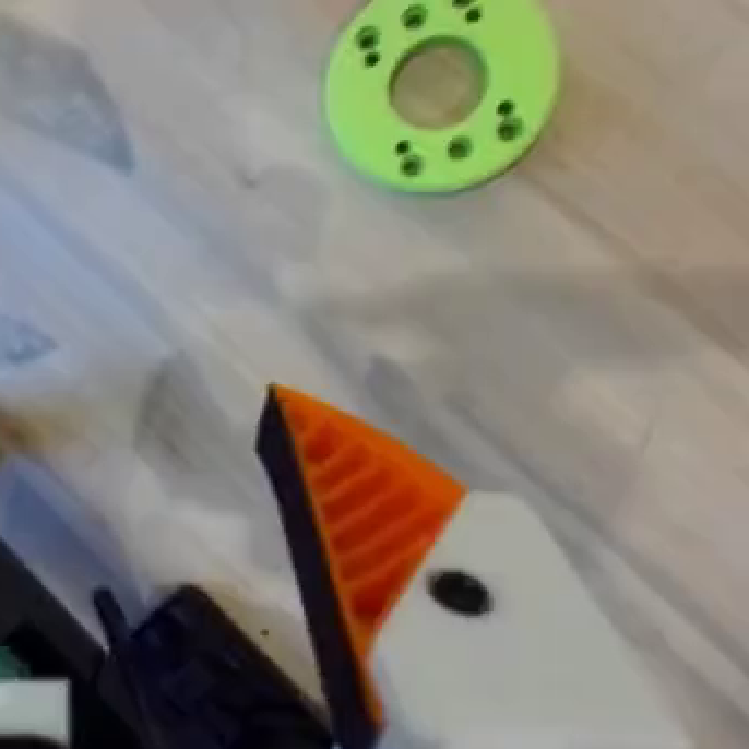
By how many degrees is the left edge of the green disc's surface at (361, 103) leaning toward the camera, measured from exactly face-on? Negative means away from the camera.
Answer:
-1
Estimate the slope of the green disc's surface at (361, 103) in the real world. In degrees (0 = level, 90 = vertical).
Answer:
0 degrees.
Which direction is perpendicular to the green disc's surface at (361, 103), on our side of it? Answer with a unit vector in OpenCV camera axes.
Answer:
x=0.00, y=0.14, z=-0.99
